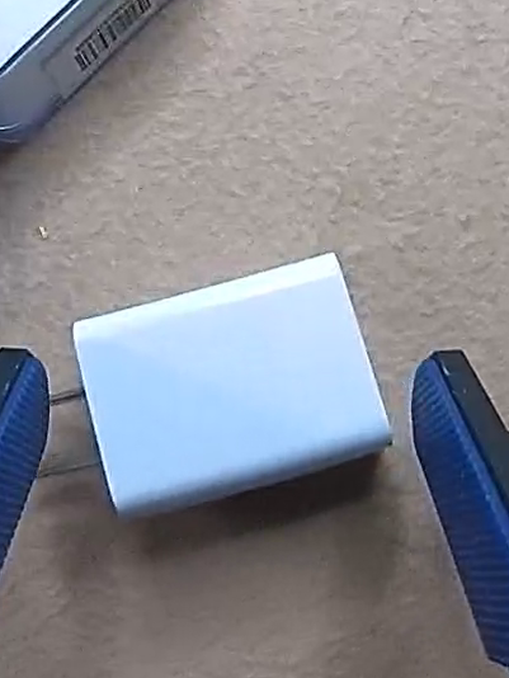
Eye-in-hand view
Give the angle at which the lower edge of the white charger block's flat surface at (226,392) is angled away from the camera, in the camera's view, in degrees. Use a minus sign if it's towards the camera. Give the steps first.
Normal (right, down, forward): x=-0.07, y=-0.15, z=-0.99
Result: -5
